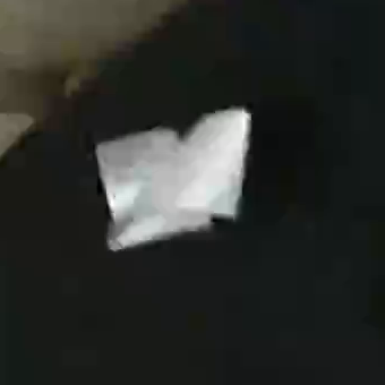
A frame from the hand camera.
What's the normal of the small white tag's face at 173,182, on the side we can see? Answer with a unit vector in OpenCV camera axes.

[-0.50, -0.36, -0.79]

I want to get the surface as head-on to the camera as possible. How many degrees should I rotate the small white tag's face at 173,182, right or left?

Turn it right by 34°

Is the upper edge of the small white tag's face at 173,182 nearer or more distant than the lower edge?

More distant

